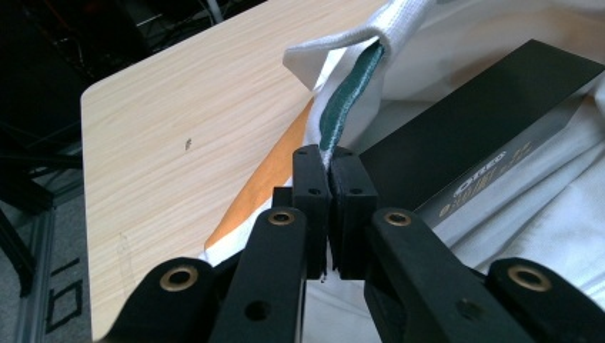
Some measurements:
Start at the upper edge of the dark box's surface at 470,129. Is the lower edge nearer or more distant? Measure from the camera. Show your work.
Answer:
Normal (right, down, forward): (-0.19, -0.56, -0.81)
Result: Nearer
